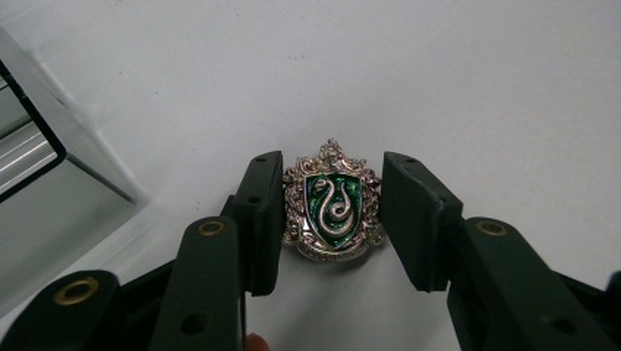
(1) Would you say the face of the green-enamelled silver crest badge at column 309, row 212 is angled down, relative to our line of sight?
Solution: No.
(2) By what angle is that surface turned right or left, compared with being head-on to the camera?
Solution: 2° left.
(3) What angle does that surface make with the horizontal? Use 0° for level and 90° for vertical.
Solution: 8°.
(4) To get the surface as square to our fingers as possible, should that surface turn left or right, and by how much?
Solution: Turn it 2° right.
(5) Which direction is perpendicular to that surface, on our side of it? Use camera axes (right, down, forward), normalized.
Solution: [-0.03, -0.27, -0.96]
